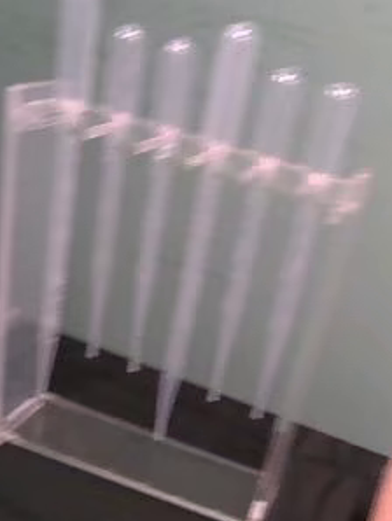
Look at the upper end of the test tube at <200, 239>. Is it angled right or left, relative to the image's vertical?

Right

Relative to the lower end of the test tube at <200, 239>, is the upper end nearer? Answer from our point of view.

Yes

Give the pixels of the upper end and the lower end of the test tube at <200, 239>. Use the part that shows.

<243, 22> and <160, 438>

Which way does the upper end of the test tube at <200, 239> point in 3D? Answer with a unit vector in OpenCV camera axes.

x=0.18, y=-0.89, z=-0.41

